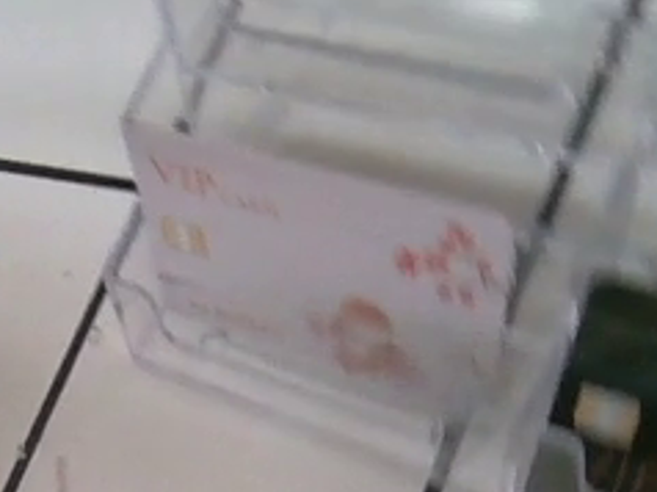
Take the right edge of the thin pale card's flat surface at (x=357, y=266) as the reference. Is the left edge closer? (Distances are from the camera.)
No
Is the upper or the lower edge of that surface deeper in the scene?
Lower
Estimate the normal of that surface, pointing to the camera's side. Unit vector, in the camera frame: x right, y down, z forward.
[-0.47, 0.62, -0.63]
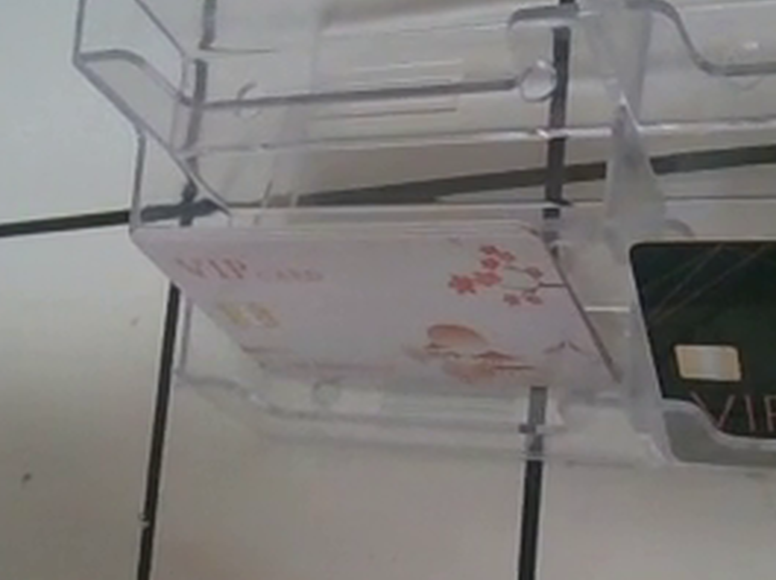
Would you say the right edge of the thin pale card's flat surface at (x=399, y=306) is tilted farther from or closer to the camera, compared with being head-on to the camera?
Closer
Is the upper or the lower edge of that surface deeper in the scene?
Lower
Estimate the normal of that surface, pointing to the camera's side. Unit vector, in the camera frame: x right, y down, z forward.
[-0.26, 0.85, -0.46]
